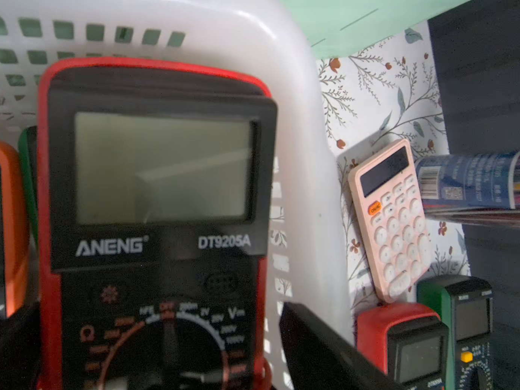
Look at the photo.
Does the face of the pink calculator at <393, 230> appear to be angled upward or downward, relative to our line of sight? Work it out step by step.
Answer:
Normal (right, down, forward): x=0.65, y=0.10, z=-0.75
Result: Down
